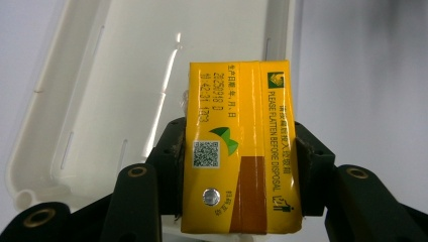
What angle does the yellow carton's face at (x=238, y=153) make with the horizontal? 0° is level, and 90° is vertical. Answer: 3°.
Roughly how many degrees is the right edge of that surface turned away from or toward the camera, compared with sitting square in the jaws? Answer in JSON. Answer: {"direction": "toward", "degrees": 2}
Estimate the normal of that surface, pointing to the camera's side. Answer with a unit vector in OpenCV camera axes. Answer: [-0.03, -0.25, -0.97]
